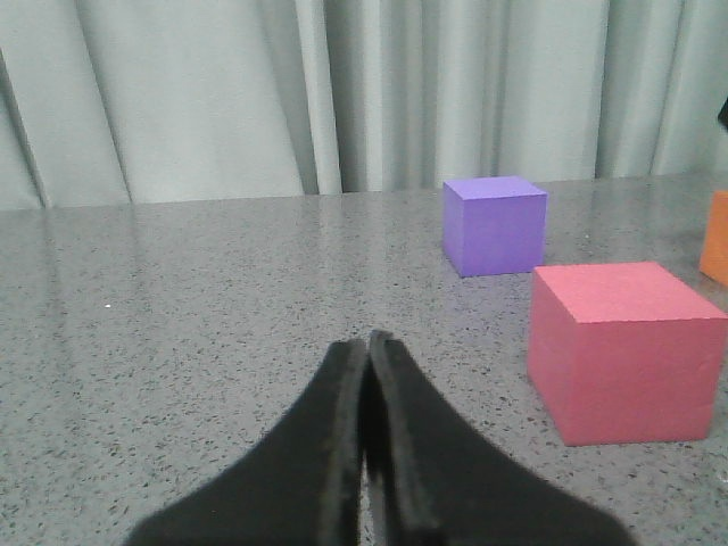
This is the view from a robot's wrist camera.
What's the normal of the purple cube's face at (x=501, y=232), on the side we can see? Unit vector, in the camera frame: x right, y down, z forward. (0.10, 0.39, -0.91)
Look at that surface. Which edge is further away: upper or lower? the lower edge
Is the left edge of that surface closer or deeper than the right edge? closer
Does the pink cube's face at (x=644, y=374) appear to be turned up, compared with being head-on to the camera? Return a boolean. false
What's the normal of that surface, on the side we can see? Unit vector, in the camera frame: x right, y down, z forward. (-0.01, 0.38, -0.92)
